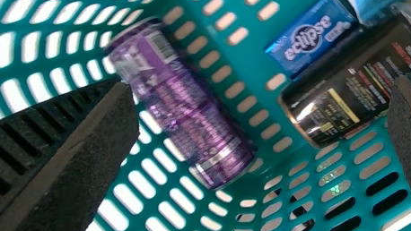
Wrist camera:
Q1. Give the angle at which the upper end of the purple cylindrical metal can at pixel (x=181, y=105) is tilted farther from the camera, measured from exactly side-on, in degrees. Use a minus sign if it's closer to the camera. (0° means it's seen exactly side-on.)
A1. -3

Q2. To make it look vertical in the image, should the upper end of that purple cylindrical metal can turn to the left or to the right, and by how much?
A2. turn it 38 deg to the right

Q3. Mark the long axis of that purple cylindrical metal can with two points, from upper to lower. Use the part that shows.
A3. (x=123, y=31) and (x=237, y=177)

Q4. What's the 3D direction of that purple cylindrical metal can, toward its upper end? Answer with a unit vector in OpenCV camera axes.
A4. x=-0.61, y=-0.79, z=-0.11

